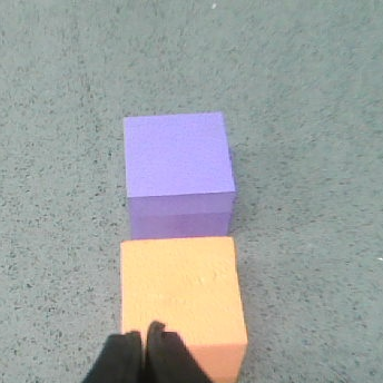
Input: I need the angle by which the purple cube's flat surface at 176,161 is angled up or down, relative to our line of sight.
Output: up by 39°
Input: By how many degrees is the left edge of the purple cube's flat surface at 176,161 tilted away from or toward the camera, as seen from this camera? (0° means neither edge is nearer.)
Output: 0°
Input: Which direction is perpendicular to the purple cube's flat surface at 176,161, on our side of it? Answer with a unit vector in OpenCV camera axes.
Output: x=0.02, y=-0.59, z=-0.81
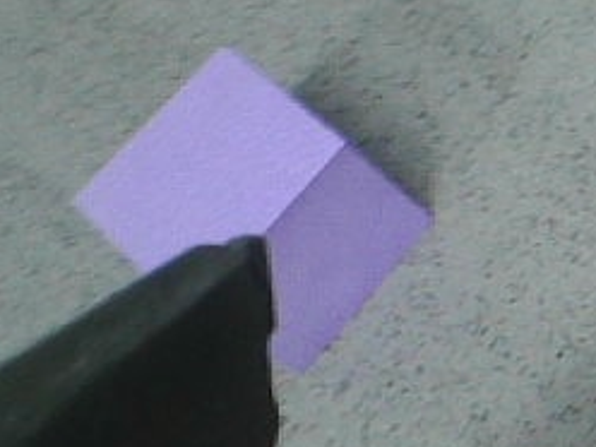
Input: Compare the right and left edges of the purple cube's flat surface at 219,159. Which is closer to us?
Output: the right edge
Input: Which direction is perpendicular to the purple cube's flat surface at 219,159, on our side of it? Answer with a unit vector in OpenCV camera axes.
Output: x=-0.51, y=-0.36, z=-0.78
